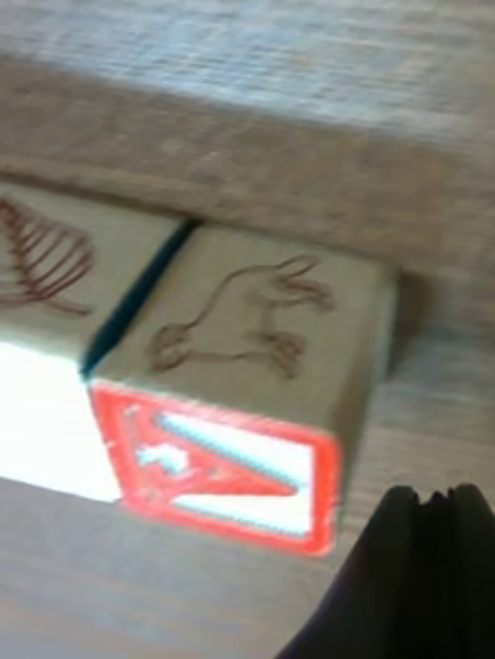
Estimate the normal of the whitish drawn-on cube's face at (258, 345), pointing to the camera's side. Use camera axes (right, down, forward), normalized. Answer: (-0.04, -0.62, -0.78)
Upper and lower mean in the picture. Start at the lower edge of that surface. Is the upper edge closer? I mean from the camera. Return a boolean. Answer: False
